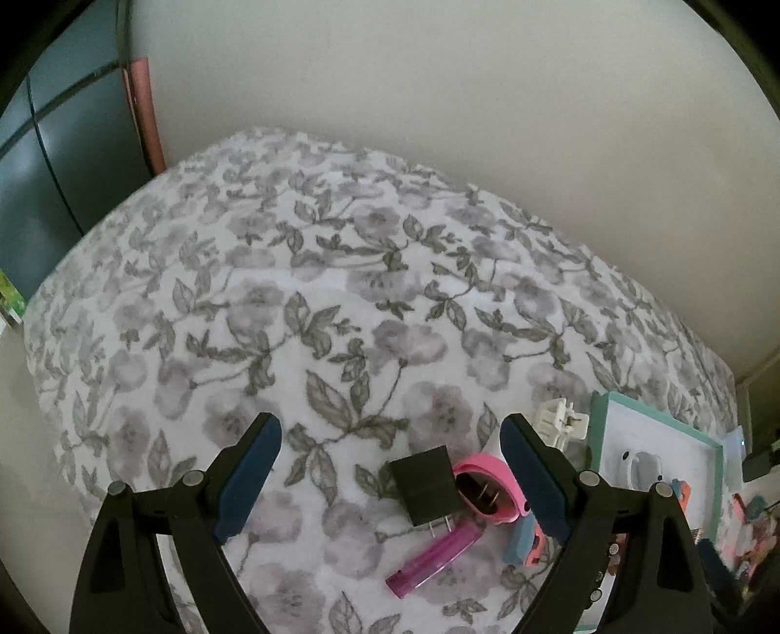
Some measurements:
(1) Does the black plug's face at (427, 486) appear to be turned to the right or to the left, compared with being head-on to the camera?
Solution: to the right
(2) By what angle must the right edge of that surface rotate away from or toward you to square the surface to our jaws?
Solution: turn it 6 degrees toward me
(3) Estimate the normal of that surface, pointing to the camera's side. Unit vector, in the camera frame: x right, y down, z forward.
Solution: (0.12, -0.50, -0.86)
